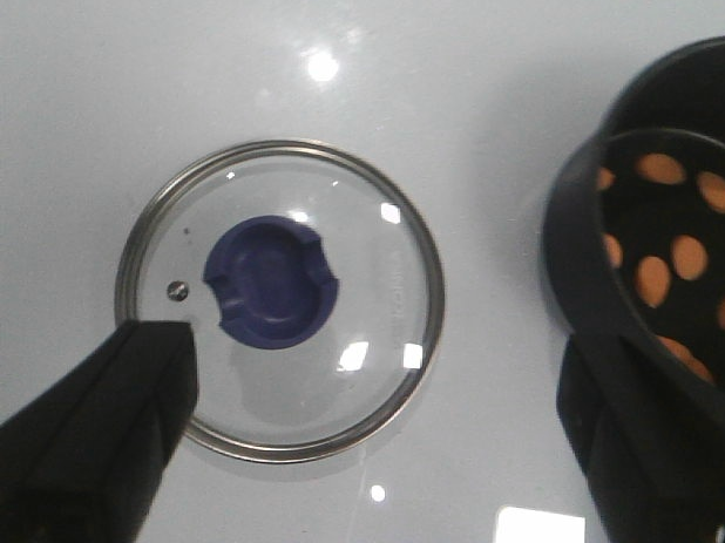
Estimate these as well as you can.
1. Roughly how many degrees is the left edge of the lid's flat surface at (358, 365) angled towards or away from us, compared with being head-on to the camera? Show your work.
Normal (right, down, forward): x=0.02, y=-0.15, z=-0.99
Result: towards by 1 deg
